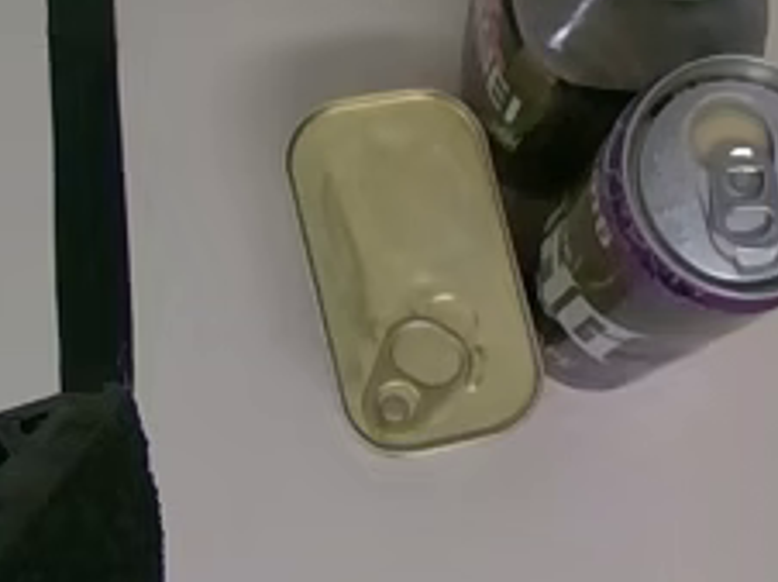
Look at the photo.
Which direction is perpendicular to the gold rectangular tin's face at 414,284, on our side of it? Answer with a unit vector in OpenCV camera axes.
x=0.01, y=-0.16, z=-0.99
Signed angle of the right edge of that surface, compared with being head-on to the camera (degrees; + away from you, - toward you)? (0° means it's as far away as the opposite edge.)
2
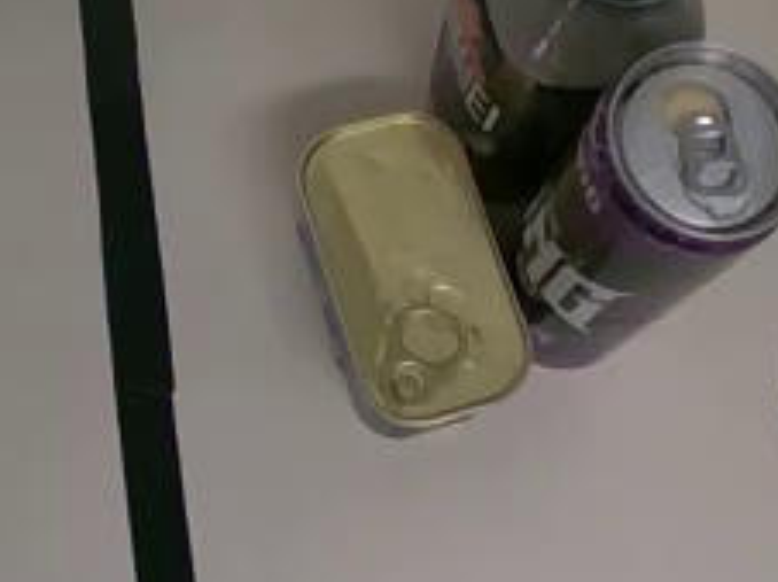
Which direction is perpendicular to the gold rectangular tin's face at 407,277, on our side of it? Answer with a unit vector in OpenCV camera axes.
x=0.07, y=-0.23, z=-0.97
